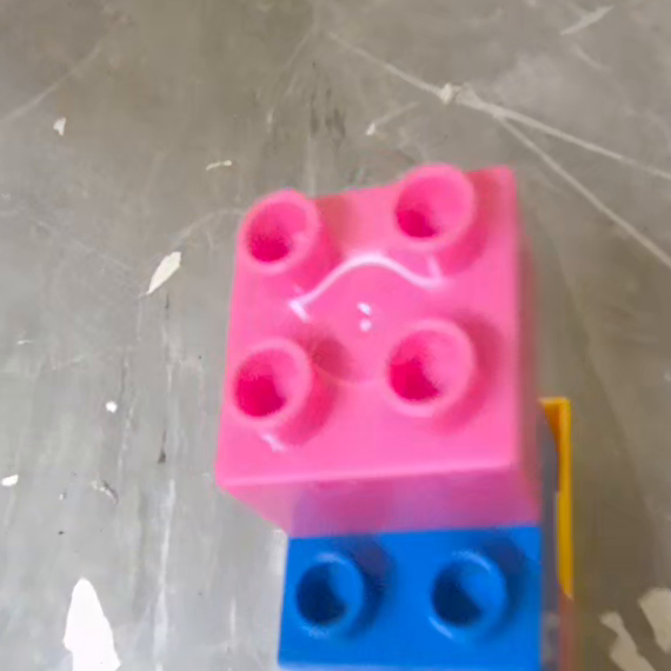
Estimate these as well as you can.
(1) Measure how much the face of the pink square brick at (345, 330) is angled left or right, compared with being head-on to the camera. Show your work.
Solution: Normal (right, down, forward): [-0.32, -0.40, -0.86]
Result: 20° left
